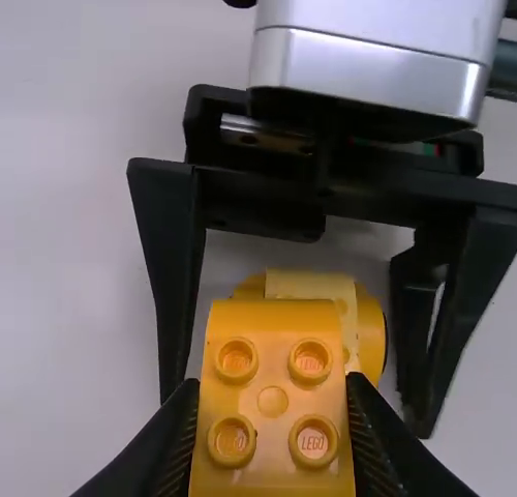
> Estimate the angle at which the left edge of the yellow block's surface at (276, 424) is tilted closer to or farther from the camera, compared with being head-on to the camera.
closer by 3°
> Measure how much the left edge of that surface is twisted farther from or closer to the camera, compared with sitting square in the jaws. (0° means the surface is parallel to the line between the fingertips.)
closer by 2°
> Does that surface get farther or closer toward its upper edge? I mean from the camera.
farther
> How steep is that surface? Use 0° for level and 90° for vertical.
2°
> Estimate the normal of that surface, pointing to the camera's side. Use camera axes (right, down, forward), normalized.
[0.01, -0.52, -0.85]
